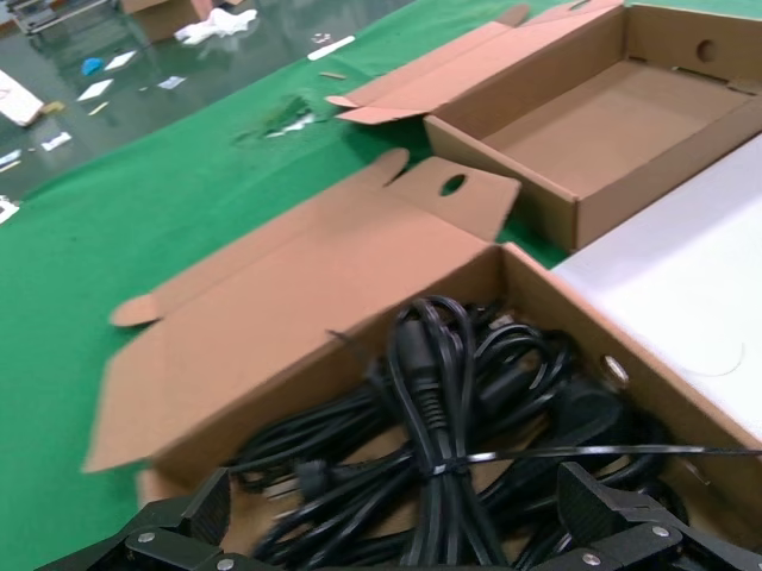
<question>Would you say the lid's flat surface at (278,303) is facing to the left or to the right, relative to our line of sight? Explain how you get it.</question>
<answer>Normal (right, down, forward): [-0.39, -0.75, -0.54]
Result: Left</answer>
